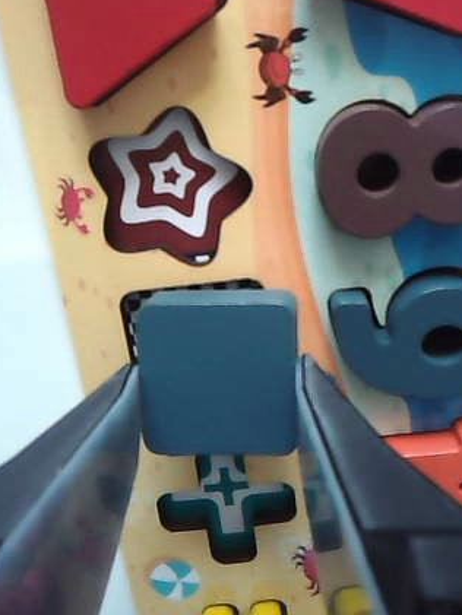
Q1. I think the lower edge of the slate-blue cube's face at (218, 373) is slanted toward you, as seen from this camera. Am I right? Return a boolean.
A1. False

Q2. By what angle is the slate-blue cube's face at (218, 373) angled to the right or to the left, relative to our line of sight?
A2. 7 degrees to the left.

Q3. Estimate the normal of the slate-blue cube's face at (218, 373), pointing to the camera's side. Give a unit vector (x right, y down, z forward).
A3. [-0.10, 0.25, -0.96]

